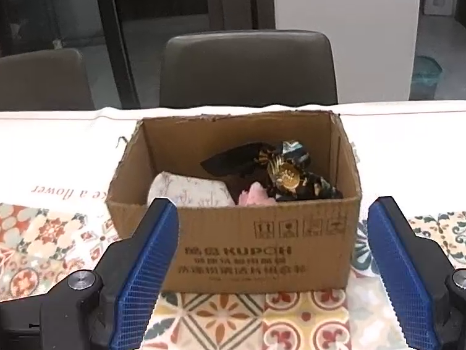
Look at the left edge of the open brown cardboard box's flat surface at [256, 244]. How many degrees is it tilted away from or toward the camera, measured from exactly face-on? Away by 1 degree
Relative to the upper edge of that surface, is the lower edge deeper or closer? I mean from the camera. Deeper
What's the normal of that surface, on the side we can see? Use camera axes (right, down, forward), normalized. [-0.07, 0.67, -0.74]
